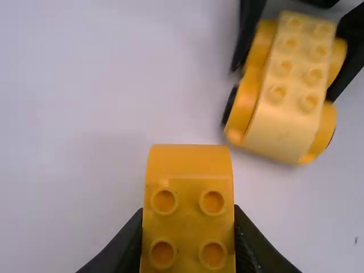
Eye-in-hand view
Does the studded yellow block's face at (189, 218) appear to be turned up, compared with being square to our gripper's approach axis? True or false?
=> true
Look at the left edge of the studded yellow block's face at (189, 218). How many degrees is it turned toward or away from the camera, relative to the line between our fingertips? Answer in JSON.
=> {"direction": "toward", "degrees": 2}
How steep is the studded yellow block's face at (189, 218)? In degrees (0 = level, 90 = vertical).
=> 3 degrees
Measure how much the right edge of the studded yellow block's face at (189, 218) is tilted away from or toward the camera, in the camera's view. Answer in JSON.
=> {"direction": "away", "degrees": 2}
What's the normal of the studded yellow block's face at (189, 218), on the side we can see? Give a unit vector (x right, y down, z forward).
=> x=0.00, y=-0.30, z=-0.95
